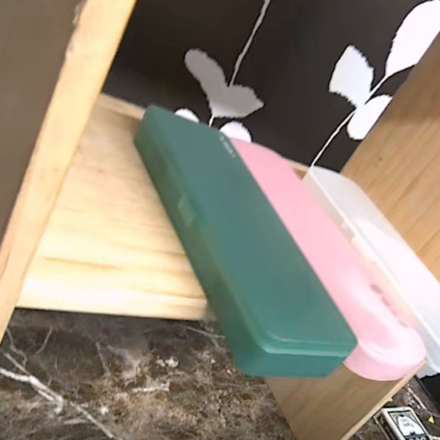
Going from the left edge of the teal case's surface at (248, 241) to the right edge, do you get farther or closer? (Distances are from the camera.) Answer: Farther.
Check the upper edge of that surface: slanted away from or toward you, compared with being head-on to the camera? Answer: Away.
